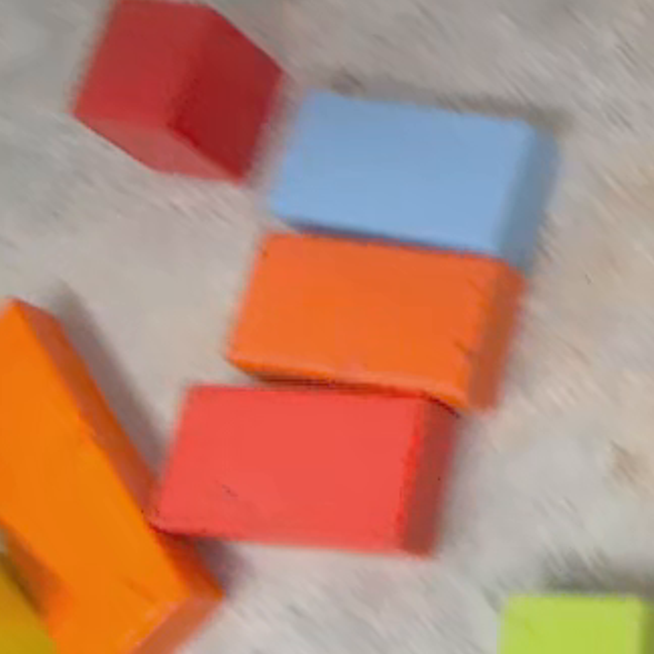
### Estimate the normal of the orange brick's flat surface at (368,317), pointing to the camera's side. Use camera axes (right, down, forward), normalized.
x=-0.54, y=-0.30, z=-0.78

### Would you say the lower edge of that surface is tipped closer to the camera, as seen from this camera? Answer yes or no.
Yes

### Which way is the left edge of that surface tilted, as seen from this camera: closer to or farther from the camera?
Farther from the camera

